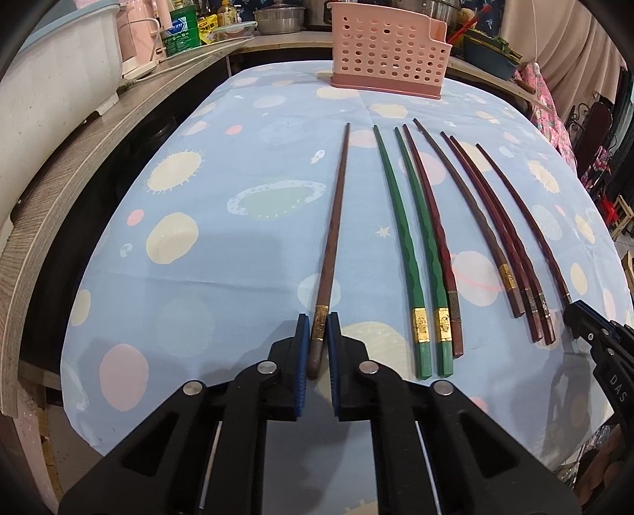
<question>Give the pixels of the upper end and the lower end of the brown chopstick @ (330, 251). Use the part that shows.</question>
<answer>(348, 123) and (310, 379)</answer>
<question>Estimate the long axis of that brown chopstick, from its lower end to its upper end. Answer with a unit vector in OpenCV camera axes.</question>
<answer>(0.15, -0.85, 0.51)</answer>
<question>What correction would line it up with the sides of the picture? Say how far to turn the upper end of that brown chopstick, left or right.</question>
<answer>Turn it left by 8°.</answer>
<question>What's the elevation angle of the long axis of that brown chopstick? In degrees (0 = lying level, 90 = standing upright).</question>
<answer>0°.</answer>
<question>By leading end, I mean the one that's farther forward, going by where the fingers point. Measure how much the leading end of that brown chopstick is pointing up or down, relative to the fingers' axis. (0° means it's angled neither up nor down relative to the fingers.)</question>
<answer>Up by 43°.</answer>
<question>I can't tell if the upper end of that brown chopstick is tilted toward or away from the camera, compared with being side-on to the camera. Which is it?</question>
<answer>Away from the camera.</answer>
